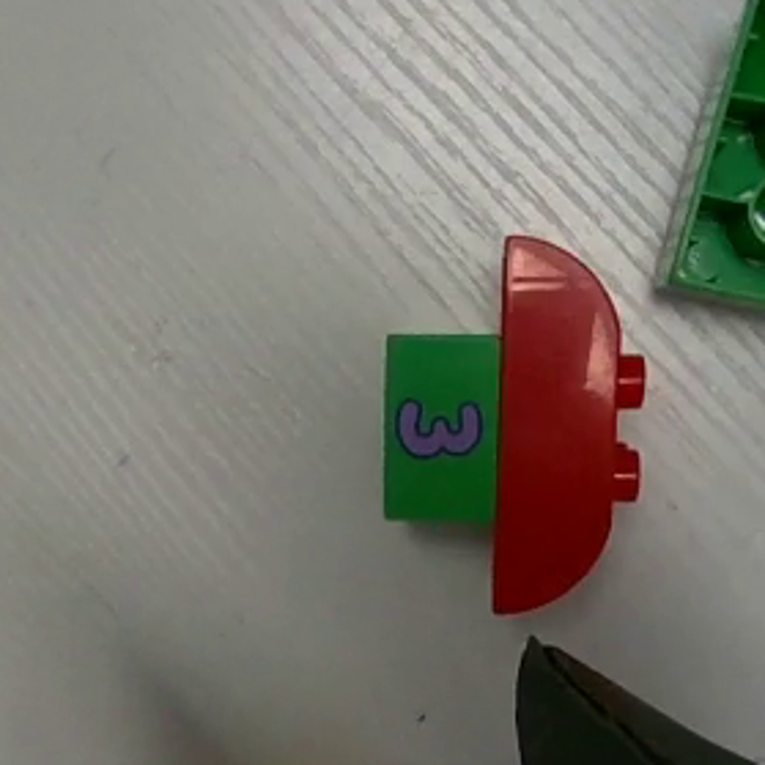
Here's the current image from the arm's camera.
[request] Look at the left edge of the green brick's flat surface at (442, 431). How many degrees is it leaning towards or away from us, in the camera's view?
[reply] 3 degrees away from us.
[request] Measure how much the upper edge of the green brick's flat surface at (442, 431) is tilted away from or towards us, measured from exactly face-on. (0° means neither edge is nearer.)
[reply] 5 degrees towards us.
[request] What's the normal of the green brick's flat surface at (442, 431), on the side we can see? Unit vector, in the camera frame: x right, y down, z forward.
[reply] x=-0.11, y=0.04, z=-0.99
